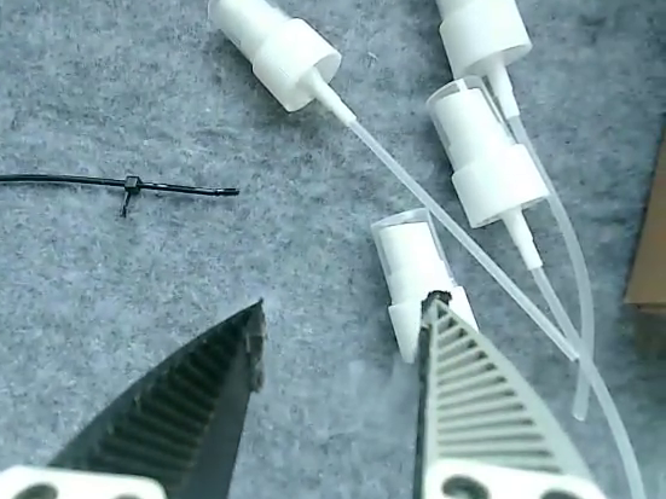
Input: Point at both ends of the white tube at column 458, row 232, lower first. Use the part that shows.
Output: column 578, row 357 and column 351, row 122
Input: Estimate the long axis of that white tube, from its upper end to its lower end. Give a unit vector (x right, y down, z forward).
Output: x=0.66, y=0.74, z=-0.10
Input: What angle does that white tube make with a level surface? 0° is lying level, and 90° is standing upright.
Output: 2 deg
